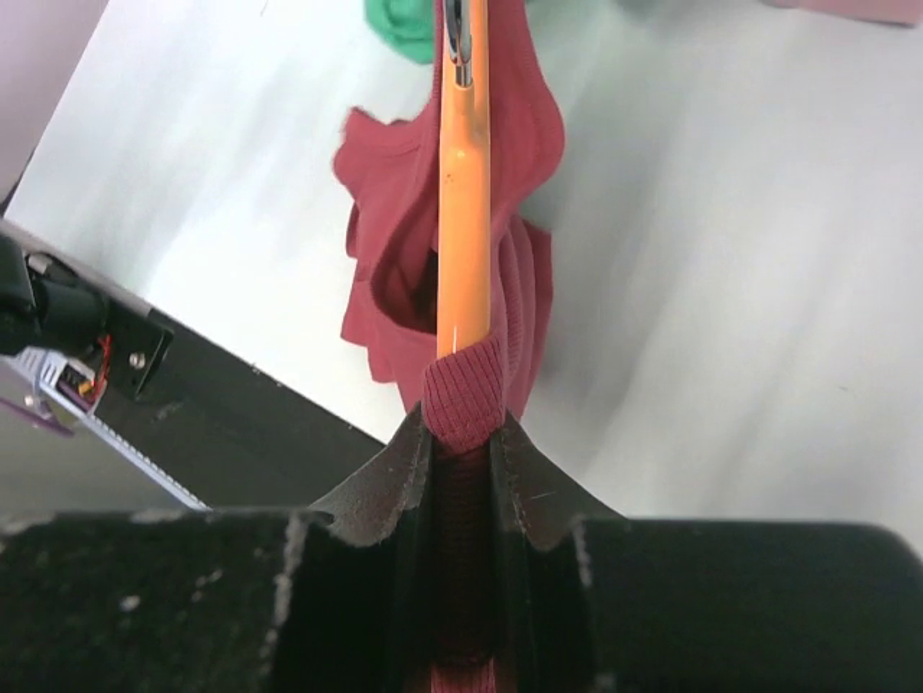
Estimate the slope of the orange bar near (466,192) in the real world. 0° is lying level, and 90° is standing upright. 1°
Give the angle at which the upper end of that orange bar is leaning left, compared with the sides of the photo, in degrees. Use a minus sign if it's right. -1
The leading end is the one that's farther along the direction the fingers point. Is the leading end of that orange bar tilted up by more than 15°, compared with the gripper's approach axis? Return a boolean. True
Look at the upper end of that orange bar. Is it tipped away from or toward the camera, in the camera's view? Away from the camera
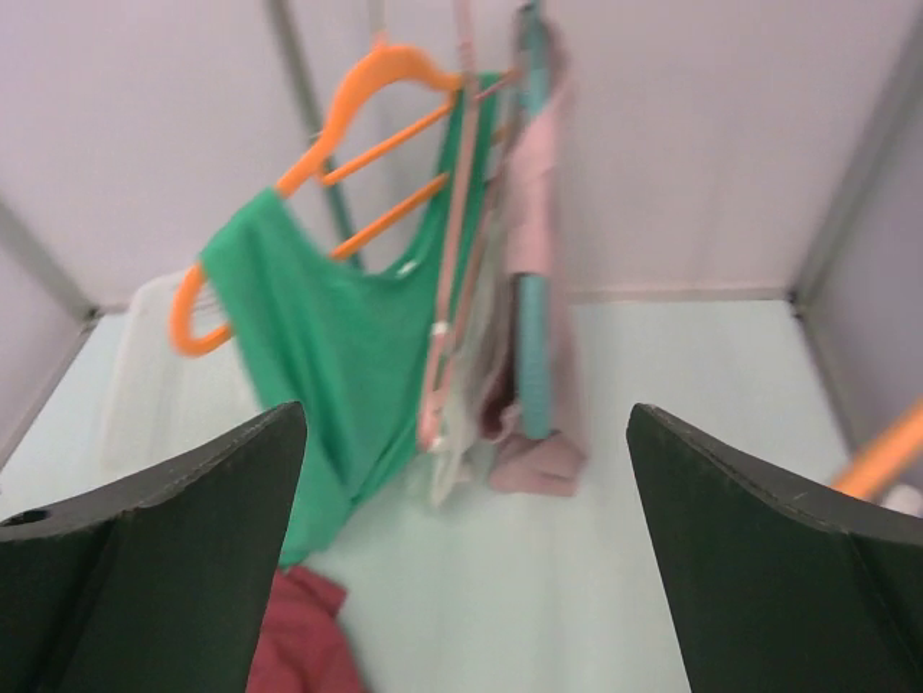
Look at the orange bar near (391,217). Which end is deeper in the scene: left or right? The right end
